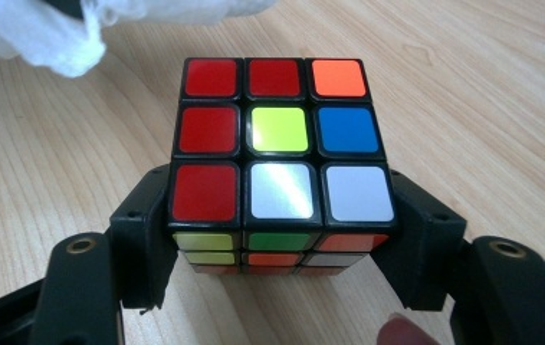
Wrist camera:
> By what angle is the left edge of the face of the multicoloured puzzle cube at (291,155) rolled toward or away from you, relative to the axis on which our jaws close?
0 degrees
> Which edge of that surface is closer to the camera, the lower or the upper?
lower
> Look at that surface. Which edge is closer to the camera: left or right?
left
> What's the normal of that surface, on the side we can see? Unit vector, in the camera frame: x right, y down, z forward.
[0.10, -0.46, -0.88]
